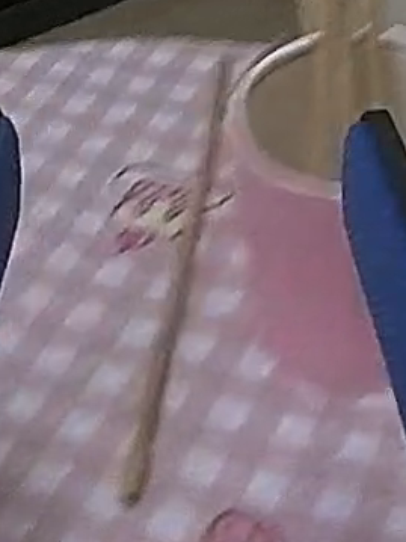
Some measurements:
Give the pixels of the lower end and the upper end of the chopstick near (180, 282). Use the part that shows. (127, 506) and (230, 55)
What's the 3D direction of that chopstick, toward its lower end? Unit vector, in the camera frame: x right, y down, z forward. x=-0.15, y=0.77, z=-0.62
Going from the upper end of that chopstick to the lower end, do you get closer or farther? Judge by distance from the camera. Closer.
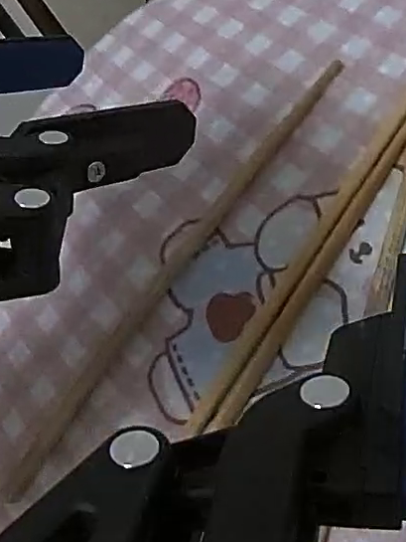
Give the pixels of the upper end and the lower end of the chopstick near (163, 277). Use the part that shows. (341, 62) and (3, 497)
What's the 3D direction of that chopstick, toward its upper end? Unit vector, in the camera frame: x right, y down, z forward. x=0.62, y=-0.78, z=0.03
